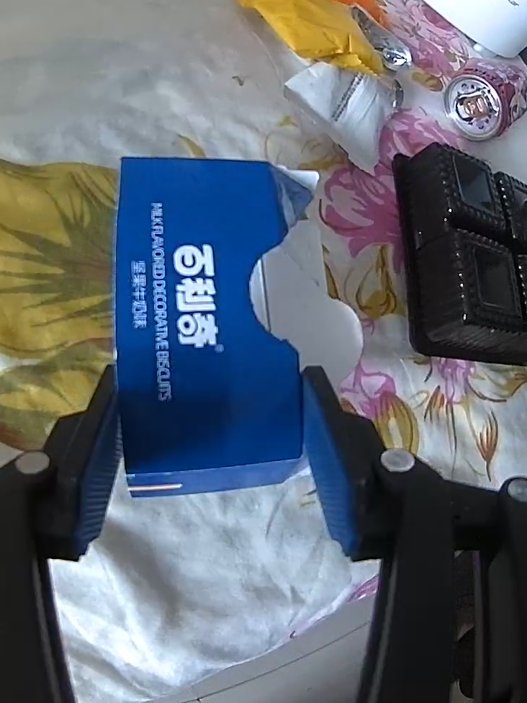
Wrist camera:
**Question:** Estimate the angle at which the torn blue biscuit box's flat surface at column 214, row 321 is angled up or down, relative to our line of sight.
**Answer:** 12 deg up

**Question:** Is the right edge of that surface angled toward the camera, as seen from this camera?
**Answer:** no

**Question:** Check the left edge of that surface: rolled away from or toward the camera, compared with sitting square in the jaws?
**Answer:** toward the camera

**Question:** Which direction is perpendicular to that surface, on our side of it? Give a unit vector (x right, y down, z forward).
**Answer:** x=0.27, y=-0.14, z=-0.95

